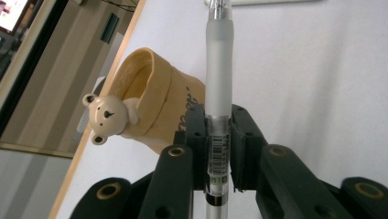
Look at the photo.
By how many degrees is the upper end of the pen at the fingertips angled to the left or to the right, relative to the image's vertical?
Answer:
0°
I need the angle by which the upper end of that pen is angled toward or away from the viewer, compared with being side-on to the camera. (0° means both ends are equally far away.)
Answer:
6° toward
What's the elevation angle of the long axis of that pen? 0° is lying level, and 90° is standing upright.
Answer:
23°
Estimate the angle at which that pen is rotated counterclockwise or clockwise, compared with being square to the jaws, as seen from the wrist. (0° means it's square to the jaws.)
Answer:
0°
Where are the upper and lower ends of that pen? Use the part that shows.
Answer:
(219, 0) and (218, 218)
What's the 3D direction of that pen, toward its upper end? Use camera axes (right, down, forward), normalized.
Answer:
(-0.01, -1.00, -0.08)
